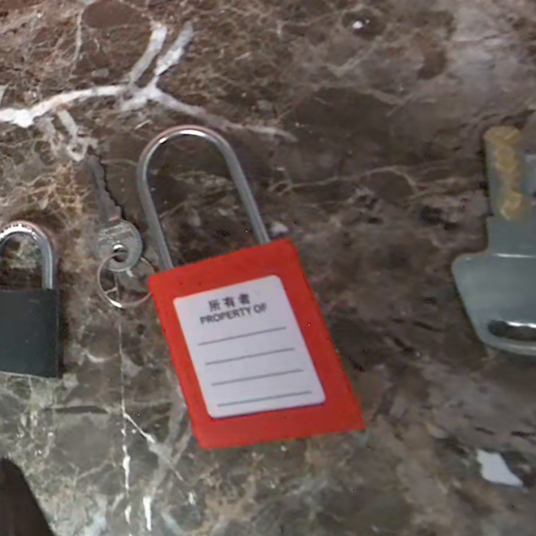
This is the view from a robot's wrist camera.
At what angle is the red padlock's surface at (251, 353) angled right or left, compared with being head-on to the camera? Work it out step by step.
Normal (right, down, forward): [-0.03, -0.11, -0.99]
Result: 3 degrees left.

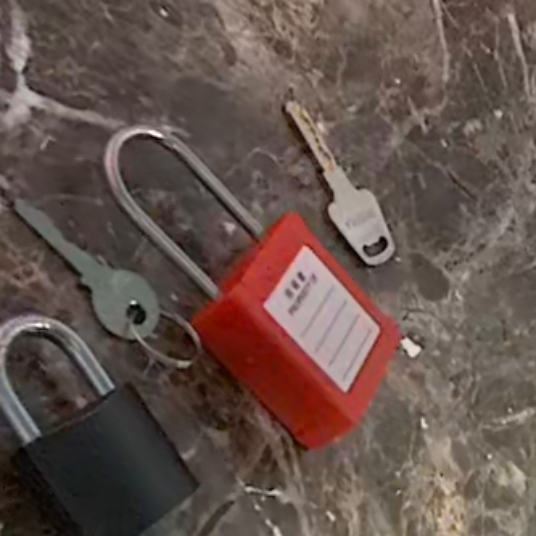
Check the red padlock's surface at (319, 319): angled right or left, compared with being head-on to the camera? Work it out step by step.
Normal (right, down, forward): [0.59, -0.43, -0.68]
Result: Right.

